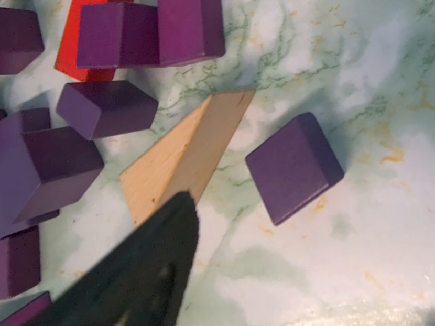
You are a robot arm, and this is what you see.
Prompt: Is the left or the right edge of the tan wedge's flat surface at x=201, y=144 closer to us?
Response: Left

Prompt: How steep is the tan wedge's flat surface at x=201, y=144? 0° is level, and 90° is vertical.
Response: 89°

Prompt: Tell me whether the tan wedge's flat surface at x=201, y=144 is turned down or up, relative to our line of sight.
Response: Down

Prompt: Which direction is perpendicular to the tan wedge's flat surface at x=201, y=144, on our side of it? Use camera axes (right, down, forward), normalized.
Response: x=0.66, y=0.62, z=-0.42

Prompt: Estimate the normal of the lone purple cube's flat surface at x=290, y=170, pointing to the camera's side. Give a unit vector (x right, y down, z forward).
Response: x=-0.63, y=0.16, z=-0.76

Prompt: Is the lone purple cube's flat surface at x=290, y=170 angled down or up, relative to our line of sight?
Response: Down

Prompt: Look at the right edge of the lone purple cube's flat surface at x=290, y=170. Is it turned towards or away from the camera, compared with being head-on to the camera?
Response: Towards

